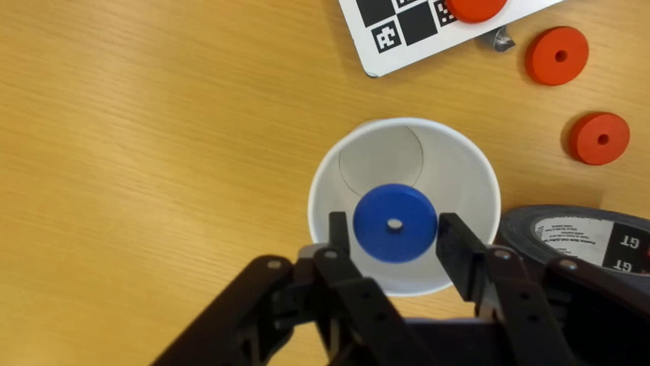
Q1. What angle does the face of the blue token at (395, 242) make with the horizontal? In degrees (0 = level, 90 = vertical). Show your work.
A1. Normal (right, down, forward): (-0.24, 0.28, -0.93)
Up: (-0.04, 0.31, -0.95)
Result: 11 degrees

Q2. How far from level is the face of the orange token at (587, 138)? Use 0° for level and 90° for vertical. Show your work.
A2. Normal (right, down, forward): (-0.05, 0.29, -0.96)
Up: (-0.04, 0.31, -0.95)
Result: 1 degree

